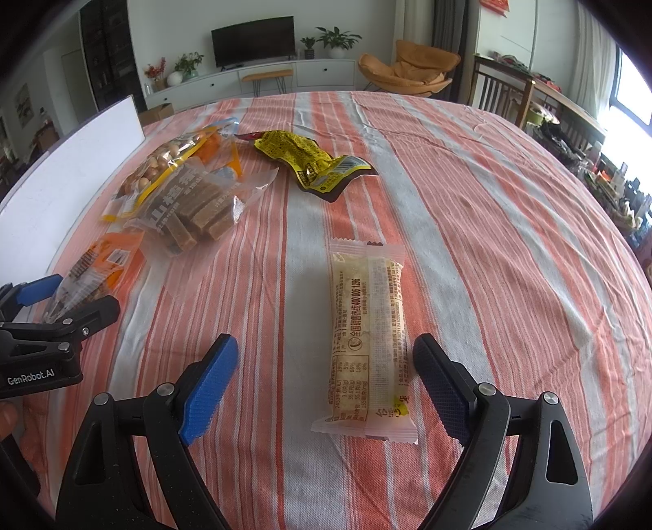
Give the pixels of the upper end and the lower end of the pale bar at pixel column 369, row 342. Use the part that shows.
column 366, row 236 and column 367, row 447
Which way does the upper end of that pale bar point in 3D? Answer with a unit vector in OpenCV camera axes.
x=0.06, y=-0.80, z=0.60
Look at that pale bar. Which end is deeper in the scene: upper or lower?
the upper end
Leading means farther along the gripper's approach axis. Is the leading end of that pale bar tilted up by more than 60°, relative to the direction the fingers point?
no
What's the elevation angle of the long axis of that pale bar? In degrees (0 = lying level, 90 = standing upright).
2°
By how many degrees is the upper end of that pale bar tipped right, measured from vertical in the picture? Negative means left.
0
